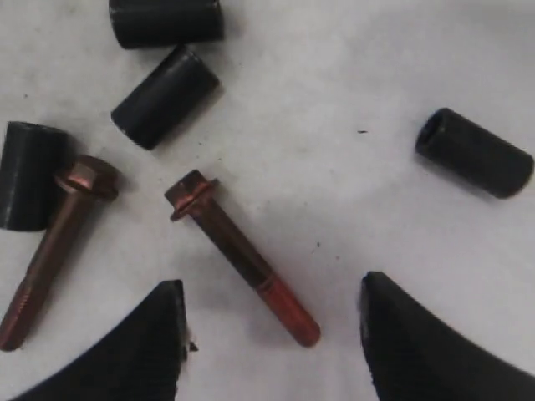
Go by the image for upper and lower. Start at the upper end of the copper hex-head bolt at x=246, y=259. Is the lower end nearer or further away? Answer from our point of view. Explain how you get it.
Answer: Ends: lower x=316, y=342; upper x=180, y=180
Axis, upper to lower (right, down, forward): [0.63, 0.77, 0.13]
Result: further away
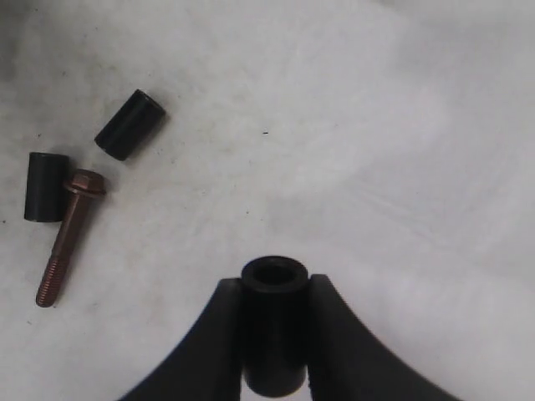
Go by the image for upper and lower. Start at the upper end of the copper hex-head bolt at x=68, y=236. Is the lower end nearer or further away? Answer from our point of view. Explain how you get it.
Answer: Ends: lower x=43, y=307; upper x=91, y=171
Axis, upper to lower (right, down, forward): [-0.39, 0.90, 0.21]
Result: further away
